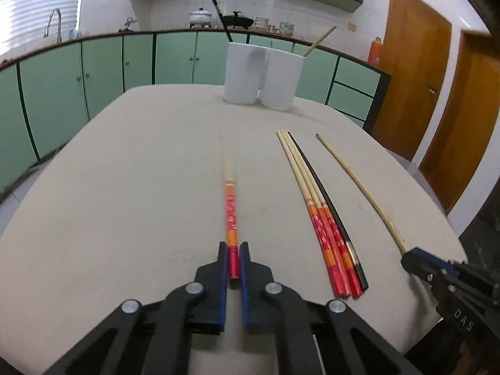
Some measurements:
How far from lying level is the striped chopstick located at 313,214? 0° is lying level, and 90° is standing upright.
0 degrees

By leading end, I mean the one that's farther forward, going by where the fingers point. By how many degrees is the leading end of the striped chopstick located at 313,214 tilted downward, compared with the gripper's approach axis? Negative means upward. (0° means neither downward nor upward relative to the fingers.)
-27

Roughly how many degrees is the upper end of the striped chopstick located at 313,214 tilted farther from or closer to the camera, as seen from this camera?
Farther from the camera by 48 degrees

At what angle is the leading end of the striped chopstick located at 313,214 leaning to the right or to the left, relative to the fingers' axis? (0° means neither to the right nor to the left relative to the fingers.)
To the left by 1 degree

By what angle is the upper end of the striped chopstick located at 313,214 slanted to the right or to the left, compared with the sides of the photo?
To the left by 21 degrees

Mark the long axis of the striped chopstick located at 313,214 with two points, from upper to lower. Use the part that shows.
277,131 and 341,299

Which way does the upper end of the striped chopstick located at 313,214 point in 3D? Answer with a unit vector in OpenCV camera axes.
(-0.08, -0.64, 0.77)

